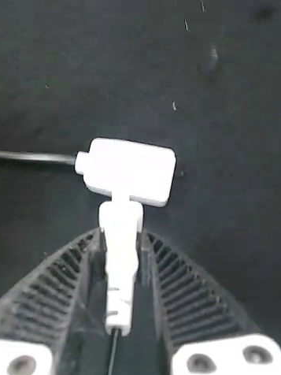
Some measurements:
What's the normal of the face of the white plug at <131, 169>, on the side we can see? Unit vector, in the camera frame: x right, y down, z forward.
(-0.05, -0.10, -0.99)
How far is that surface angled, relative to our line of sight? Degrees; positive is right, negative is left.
-5
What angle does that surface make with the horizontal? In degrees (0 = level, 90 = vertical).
9°.
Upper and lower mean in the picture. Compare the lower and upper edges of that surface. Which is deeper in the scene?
Upper.
